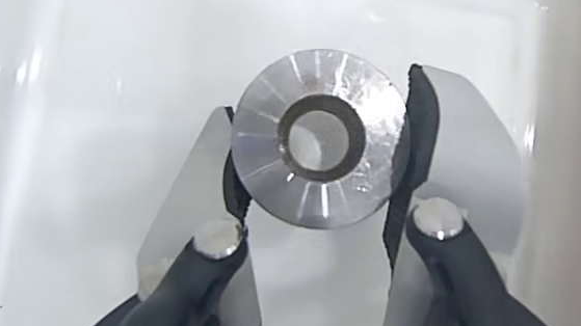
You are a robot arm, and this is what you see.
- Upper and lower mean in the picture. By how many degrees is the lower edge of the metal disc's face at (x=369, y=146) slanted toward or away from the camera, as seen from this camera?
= 4 degrees toward the camera.
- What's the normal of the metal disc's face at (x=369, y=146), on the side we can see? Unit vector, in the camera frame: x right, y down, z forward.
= x=-0.07, y=-0.04, z=-1.00
